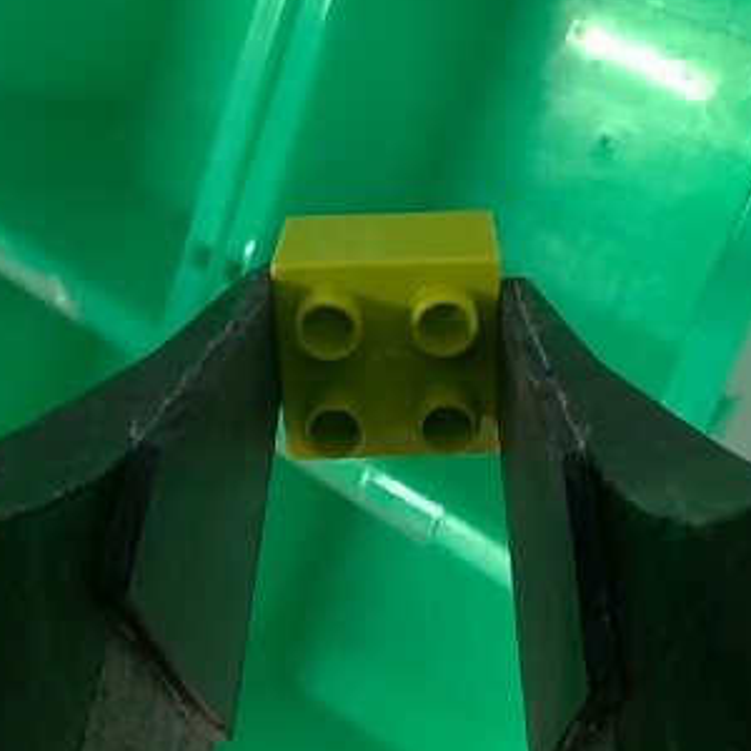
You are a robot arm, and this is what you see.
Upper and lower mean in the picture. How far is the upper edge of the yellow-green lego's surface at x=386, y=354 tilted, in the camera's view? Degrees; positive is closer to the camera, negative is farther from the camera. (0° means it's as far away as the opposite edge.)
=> 26
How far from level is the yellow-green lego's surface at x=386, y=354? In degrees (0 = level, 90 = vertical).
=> 29 degrees
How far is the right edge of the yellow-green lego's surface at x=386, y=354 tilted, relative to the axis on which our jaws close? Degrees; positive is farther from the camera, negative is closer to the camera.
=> 0
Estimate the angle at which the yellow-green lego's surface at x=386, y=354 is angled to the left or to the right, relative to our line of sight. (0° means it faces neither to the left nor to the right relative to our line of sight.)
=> 3 degrees to the left
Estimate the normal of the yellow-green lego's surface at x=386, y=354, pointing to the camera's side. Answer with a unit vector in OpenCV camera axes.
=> x=-0.05, y=0.46, z=-0.88
